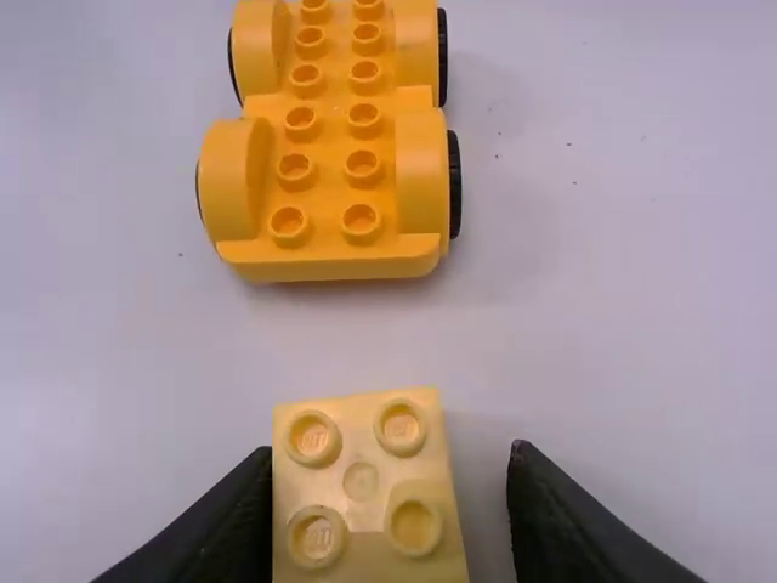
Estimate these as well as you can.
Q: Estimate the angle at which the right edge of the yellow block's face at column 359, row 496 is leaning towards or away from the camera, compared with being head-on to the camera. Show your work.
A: Normal (right, down, forward): [-0.02, -0.36, -0.93]
Result: 4 deg towards
